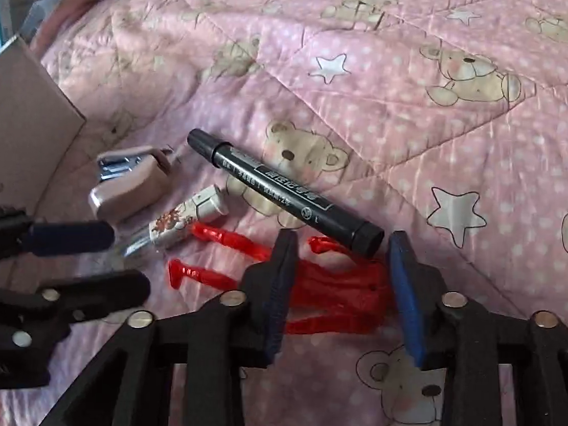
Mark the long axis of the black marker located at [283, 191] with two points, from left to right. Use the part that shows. [189, 133] and [379, 246]
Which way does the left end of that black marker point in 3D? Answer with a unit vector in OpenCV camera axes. (-0.70, -0.45, 0.56)
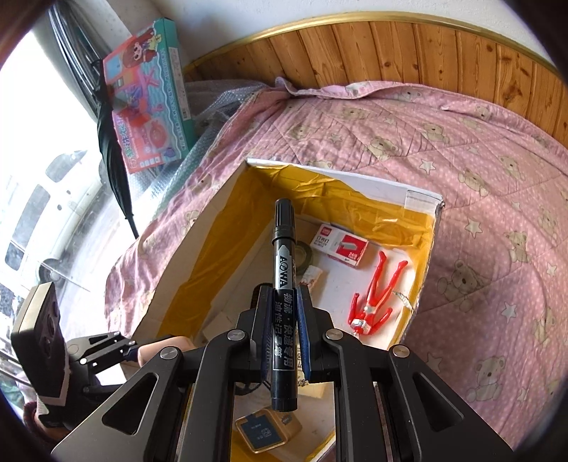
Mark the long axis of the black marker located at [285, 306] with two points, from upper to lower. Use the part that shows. [285, 199] and [284, 411]
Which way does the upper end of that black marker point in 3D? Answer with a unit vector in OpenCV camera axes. (0.01, -0.76, 0.64)
